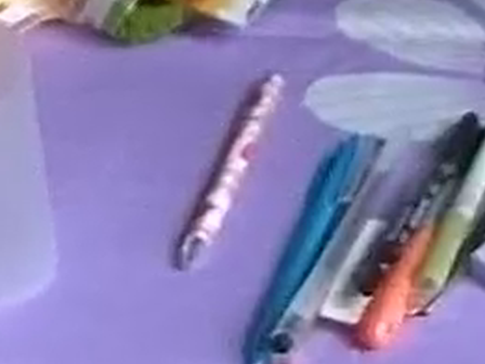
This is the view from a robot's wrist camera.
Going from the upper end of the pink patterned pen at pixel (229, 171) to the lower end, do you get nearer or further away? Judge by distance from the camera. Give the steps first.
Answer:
Ends: lower (184, 269); upper (274, 72)
Axis, upper to lower (right, down, forward): (-0.28, 0.64, -0.71)
Result: nearer
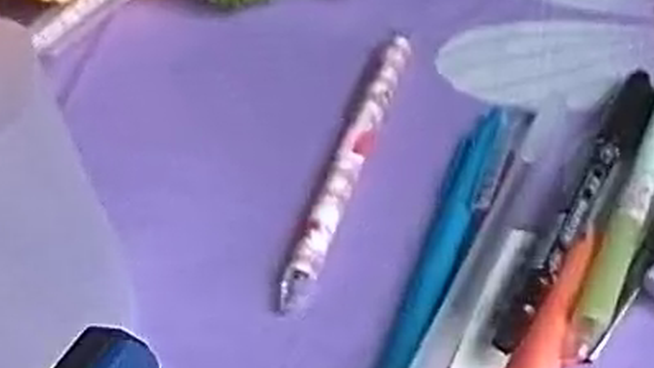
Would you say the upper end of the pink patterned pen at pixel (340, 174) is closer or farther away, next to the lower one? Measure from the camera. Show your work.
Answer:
Ends: upper (402, 35); lower (281, 313)
Axis, lower to upper (right, down, forward): (0.33, -0.72, 0.61)
Result: farther away
